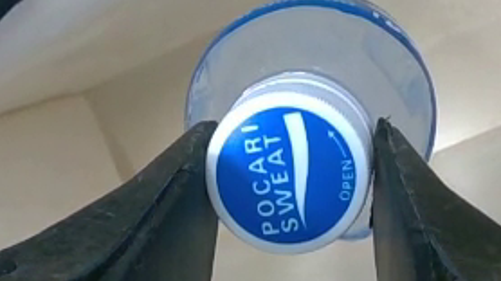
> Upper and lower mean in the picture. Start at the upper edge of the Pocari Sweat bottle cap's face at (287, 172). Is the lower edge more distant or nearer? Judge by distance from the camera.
more distant
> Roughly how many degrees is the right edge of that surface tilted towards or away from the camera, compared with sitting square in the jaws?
towards by 1 deg
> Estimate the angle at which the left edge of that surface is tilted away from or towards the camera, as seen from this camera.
away by 4 deg
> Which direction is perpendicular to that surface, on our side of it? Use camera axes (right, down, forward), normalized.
(-0.12, 0.23, -0.97)
